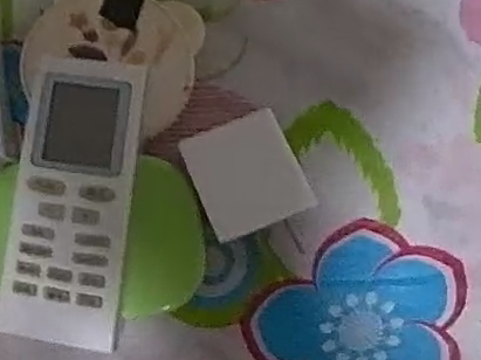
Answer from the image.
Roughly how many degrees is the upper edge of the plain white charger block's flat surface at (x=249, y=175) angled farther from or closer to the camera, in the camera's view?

Farther by 6 deg

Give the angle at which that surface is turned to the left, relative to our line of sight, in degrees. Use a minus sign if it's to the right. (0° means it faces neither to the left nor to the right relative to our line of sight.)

3

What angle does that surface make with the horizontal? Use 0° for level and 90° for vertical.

2 deg

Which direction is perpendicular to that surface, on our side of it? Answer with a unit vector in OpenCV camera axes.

x=-0.06, y=-0.11, z=-0.99

